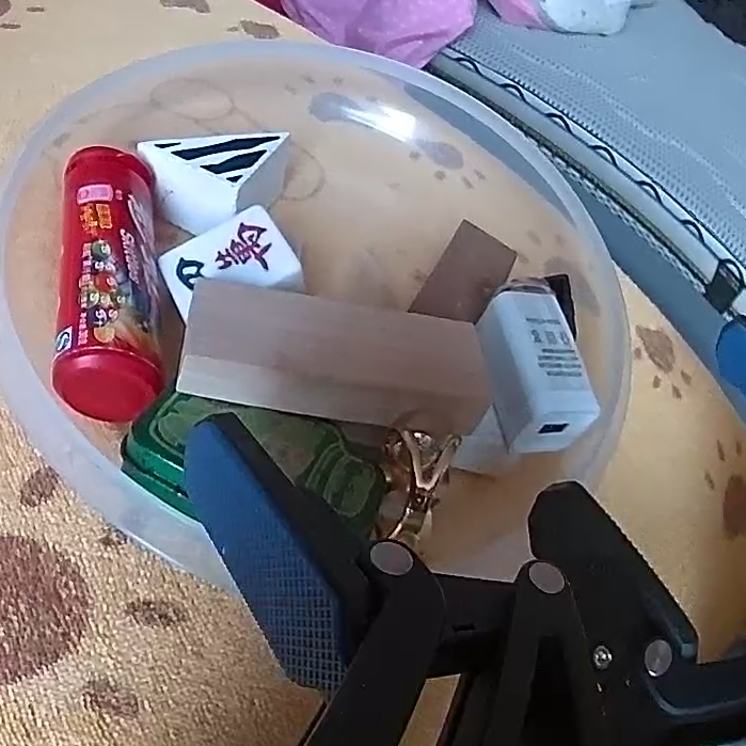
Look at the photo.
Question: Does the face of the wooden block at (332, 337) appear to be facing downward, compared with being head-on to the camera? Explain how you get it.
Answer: Normal (right, down, forward): (0.37, -0.57, -0.74)
Result: no

